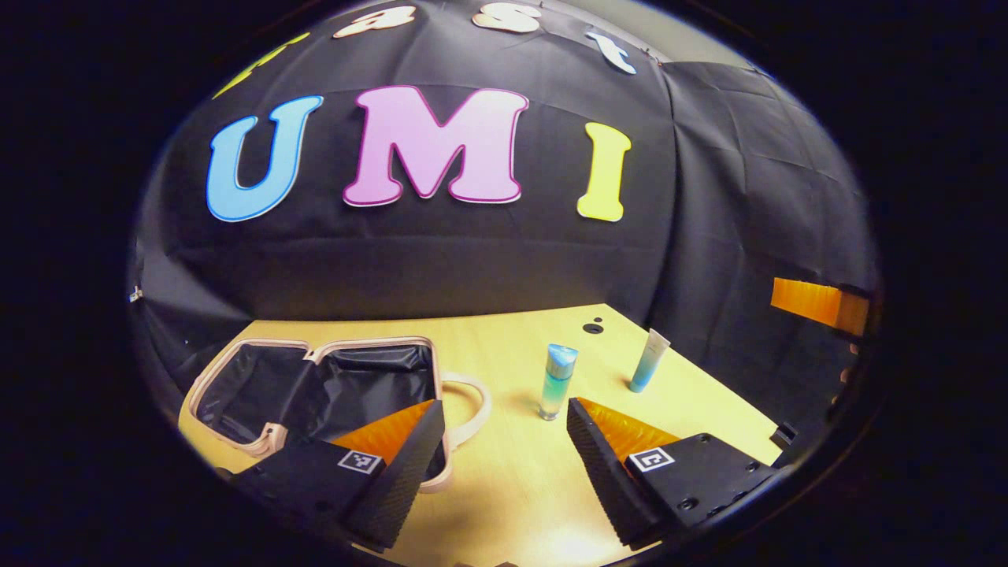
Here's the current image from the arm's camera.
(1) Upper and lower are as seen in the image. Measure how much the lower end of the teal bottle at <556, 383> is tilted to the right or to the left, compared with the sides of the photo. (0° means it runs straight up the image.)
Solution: 13° left.
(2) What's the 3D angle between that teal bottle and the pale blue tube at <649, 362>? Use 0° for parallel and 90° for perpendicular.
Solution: 4°.
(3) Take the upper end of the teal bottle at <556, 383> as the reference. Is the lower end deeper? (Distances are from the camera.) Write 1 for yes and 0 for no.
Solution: 1
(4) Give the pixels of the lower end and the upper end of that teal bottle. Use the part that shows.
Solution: <547, 420> and <564, 345>
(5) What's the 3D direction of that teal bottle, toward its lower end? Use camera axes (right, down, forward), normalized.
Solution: x=0.01, y=0.90, z=0.44
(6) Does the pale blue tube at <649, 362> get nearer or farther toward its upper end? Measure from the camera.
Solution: Nearer.
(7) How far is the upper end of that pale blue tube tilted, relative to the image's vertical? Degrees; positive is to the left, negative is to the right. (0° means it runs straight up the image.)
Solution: -24
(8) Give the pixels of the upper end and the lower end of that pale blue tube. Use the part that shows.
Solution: <662, 331> and <634, 392>
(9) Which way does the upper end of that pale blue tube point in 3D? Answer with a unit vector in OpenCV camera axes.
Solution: x=-0.09, y=-0.89, z=-0.45
